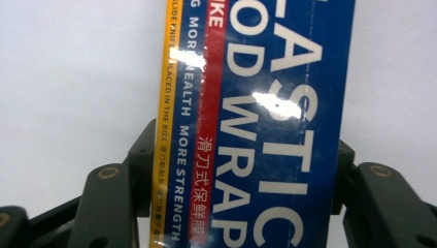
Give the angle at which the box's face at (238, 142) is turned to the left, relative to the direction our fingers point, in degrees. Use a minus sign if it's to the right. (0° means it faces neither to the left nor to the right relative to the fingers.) 4
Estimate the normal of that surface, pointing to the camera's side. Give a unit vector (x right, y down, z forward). [-0.06, 0.02, -1.00]
